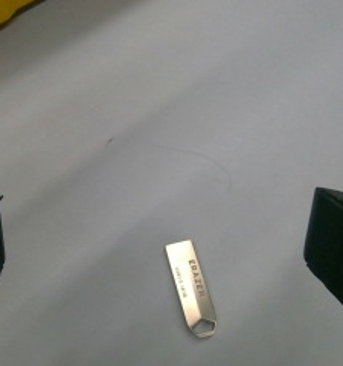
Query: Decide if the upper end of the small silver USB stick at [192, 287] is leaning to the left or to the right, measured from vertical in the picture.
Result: left
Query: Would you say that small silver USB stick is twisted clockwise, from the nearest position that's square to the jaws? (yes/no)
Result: no
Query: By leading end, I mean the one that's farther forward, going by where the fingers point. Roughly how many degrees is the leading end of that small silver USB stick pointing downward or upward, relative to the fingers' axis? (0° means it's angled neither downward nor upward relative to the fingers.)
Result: 45° up
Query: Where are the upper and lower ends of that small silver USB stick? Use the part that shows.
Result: [178, 242] and [207, 337]
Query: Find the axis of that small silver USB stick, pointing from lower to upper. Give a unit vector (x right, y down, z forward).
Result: (-0.28, -0.87, 0.41)
